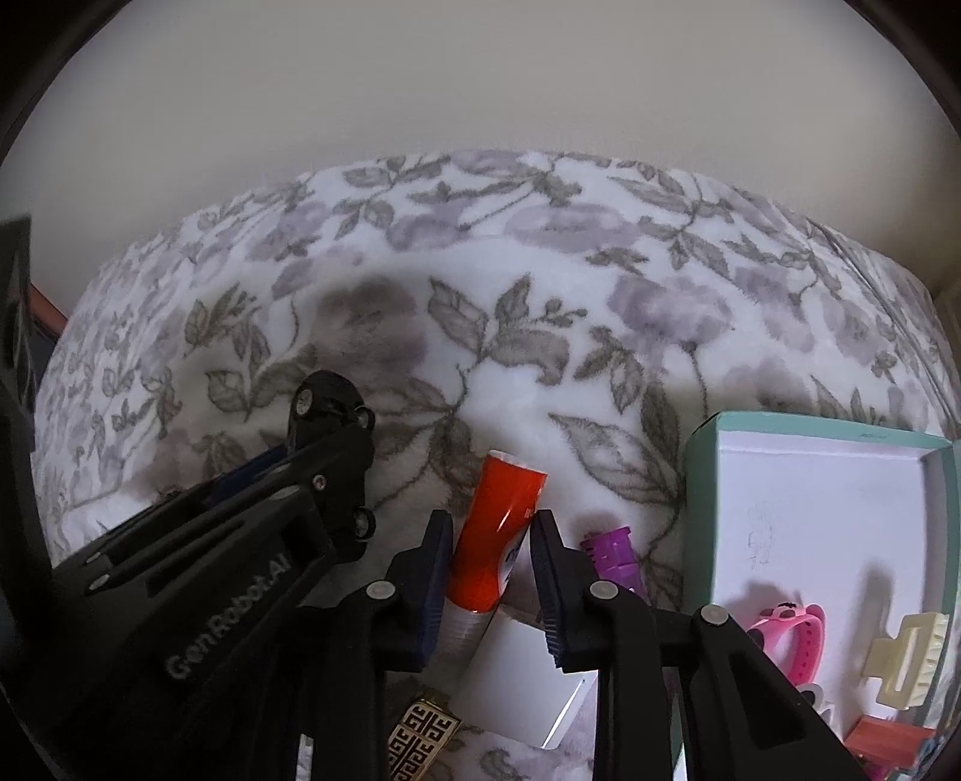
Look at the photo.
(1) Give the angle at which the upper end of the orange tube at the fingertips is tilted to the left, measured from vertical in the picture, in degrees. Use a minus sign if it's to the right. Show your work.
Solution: Ends: upper (519, 457); lower (466, 609)
Result: -19
